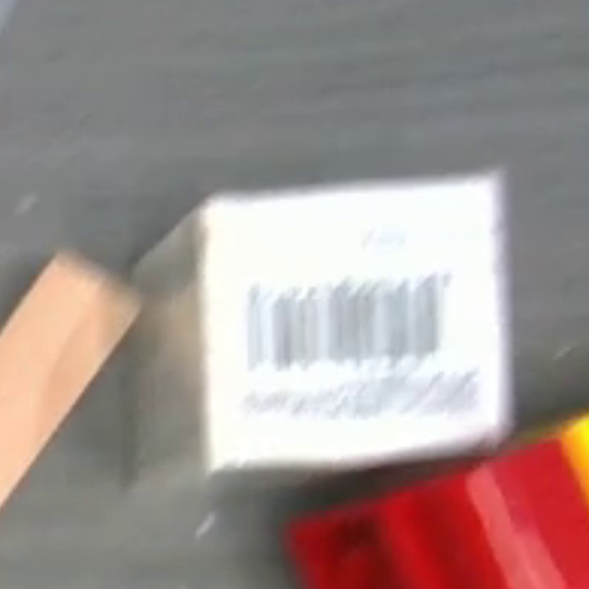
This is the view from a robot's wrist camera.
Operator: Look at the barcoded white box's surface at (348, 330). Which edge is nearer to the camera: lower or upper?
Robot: The lower edge
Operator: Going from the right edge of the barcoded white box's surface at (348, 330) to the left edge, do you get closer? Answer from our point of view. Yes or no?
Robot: Yes
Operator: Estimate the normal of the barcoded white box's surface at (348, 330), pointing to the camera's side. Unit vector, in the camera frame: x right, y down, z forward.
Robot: x=0.38, y=-0.26, z=-0.89
